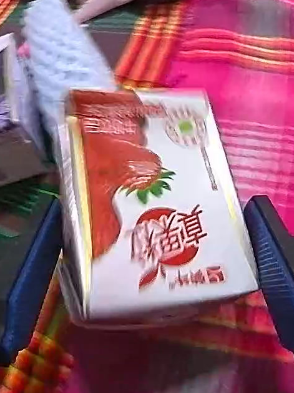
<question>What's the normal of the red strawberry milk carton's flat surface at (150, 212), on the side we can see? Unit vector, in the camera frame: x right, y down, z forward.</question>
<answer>(0.26, -0.46, -0.85)</answer>
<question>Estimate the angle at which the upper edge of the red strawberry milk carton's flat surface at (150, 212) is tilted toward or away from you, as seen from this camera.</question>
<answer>away by 26 degrees</answer>
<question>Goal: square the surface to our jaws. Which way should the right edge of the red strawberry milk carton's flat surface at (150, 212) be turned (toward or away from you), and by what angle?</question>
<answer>turn it toward me by 15 degrees</answer>
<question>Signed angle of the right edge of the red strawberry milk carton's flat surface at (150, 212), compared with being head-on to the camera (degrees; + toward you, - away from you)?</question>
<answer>-17</answer>
